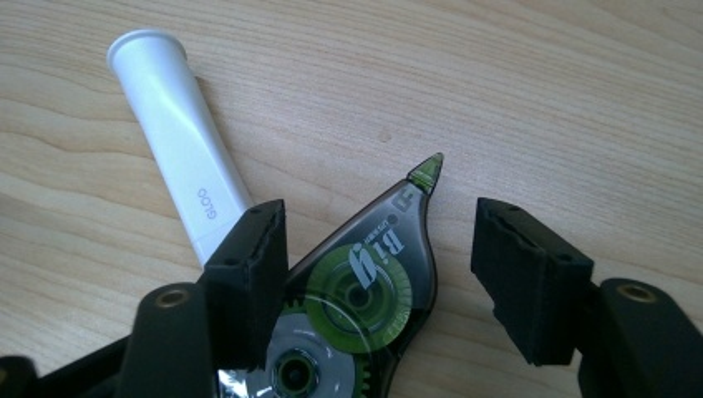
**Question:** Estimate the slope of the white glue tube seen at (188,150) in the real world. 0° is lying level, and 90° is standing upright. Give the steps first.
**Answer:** Ends: upper (136,31); lower (233,251)
Axis, lower to upper (right, down, forward): (-0.48, -0.84, 0.25)
Up: (-0.06, -0.29, -0.96)
Result: 2 degrees

